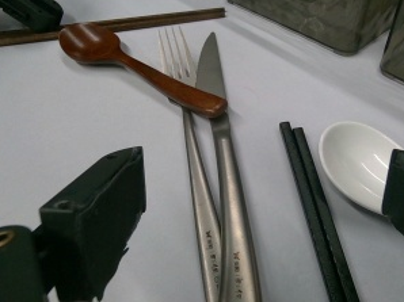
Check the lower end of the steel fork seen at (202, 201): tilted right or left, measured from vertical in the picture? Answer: Right
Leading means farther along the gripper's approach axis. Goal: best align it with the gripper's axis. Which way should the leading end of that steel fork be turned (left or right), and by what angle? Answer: Turn it 15° right
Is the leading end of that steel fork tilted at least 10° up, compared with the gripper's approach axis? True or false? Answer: True
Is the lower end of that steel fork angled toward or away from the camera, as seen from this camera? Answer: Toward
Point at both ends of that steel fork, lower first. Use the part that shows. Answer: (219, 300) and (186, 111)
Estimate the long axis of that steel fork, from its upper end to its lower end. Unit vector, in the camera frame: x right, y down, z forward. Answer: x=0.15, y=0.76, z=-0.64
